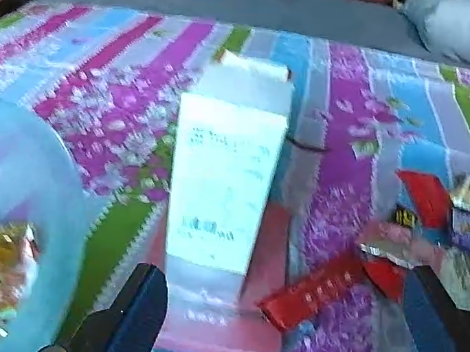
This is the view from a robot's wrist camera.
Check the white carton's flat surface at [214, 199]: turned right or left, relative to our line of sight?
Left.

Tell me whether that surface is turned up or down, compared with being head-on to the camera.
Down.

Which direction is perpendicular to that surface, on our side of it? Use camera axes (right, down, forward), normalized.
[-0.17, 0.56, -0.81]

